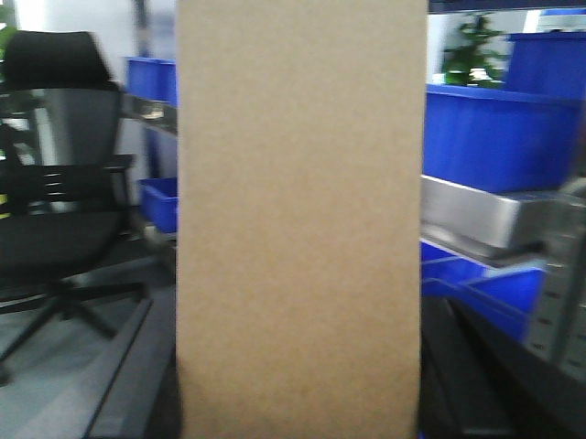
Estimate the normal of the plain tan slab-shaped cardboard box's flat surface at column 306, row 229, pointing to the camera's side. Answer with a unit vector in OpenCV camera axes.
x=0.04, y=0.08, z=-1.00
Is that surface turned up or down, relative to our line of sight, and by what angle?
down by 6°
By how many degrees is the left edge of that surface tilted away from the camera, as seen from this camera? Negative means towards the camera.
-4
